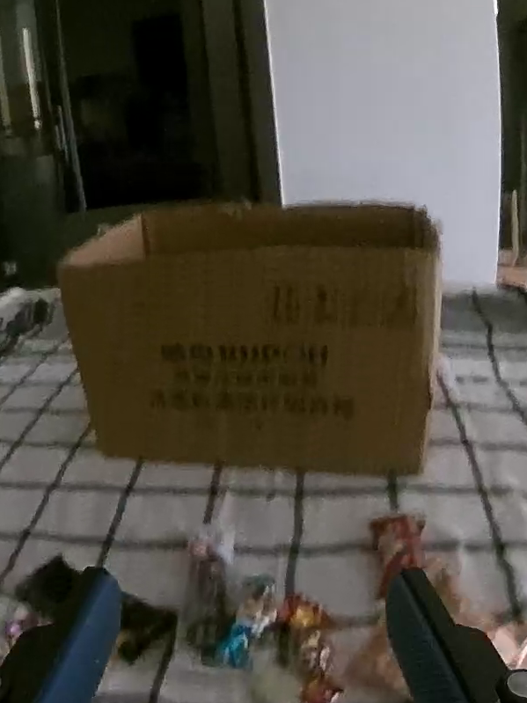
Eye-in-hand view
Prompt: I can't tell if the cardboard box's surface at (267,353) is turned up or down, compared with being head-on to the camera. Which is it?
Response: Down

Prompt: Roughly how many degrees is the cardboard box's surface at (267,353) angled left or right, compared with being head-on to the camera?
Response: 13 deg left

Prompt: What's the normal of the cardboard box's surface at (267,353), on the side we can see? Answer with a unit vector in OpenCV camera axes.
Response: (-0.21, 0.45, -0.87)

